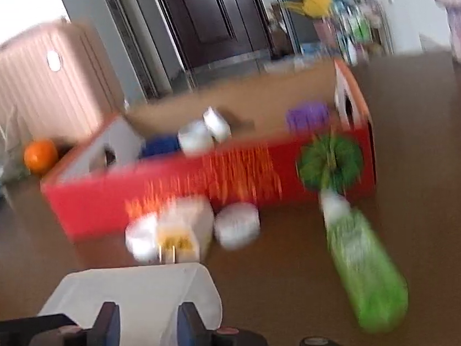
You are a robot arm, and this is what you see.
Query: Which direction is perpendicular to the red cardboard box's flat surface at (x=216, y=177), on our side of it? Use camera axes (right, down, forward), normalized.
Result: (-0.13, 0.51, -0.85)
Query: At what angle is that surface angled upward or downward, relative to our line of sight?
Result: 31° down
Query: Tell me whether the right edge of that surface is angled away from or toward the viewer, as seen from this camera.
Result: toward
